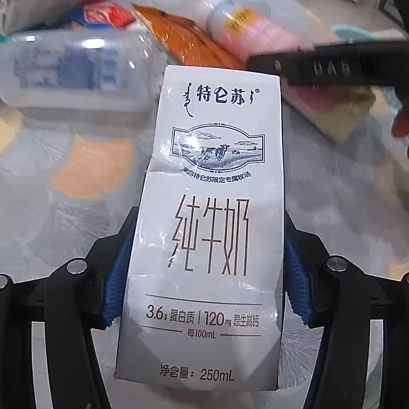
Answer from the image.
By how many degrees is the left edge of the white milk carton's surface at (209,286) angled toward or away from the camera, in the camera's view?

toward by 3°

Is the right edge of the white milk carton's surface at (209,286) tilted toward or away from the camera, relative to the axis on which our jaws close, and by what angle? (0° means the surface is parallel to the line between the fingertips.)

away by 2°

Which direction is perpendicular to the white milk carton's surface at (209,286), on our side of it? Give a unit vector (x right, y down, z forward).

x=0.04, y=-0.33, z=-0.94

